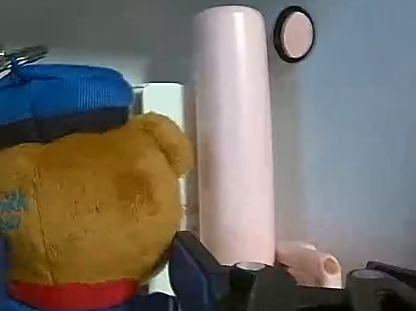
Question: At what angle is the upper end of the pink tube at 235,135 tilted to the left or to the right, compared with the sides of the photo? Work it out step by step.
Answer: Ends: upper 228,6; lower 237,264
Result: 2 deg left

